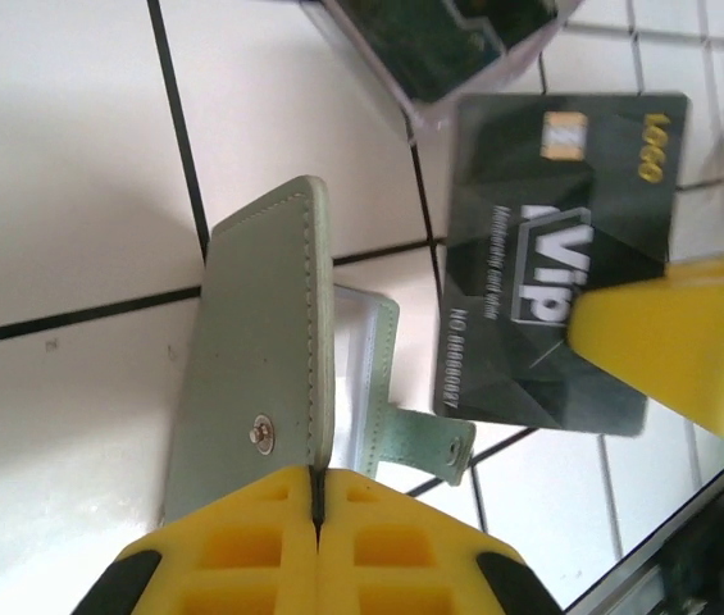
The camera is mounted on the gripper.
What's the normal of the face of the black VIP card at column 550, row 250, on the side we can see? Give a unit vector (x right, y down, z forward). (-0.11, 0.12, -0.99)
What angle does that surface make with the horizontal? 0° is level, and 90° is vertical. 43 deg
